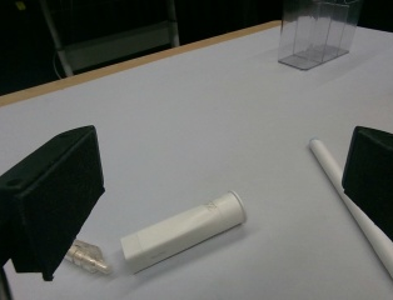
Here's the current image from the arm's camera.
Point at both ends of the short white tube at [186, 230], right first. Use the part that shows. [242, 203] and [125, 258]
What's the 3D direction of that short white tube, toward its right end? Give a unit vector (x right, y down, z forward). x=0.90, y=-0.37, z=0.22
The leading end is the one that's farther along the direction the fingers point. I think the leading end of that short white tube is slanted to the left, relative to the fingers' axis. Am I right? No.
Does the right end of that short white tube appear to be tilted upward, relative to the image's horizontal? Yes.
